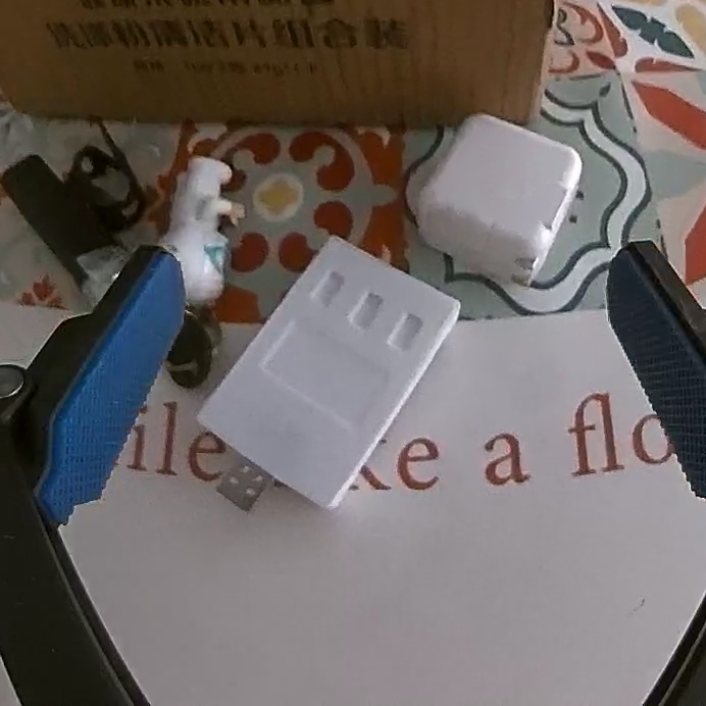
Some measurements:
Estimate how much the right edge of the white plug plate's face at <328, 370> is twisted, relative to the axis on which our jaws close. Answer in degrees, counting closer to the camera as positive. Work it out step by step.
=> Normal (right, down, forward): [-0.10, -0.25, -0.96]
Line between the fingertips: [1.00, 0.01, -0.06]
Result: 3
